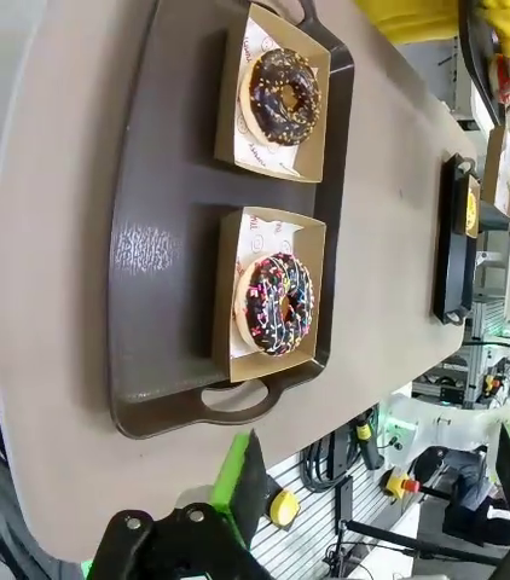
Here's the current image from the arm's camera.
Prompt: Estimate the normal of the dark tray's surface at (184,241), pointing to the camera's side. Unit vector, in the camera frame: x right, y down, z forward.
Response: (0.74, 0.09, -0.66)

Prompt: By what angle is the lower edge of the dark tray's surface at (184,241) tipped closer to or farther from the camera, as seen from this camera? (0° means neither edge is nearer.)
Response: 2° farther from the camera.

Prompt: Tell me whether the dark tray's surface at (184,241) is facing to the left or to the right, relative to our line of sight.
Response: To the right.

